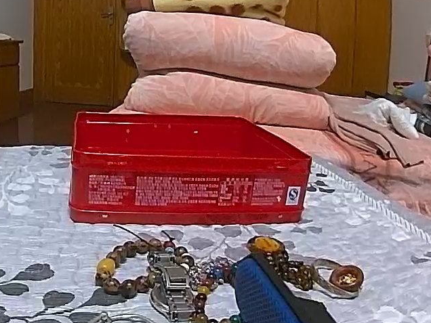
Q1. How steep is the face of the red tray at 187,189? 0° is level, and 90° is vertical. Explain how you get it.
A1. Normal (right, down, forward): [0.29, 0.27, -0.92]
Up: [0.11, -0.96, -0.27]
Result: 89 degrees

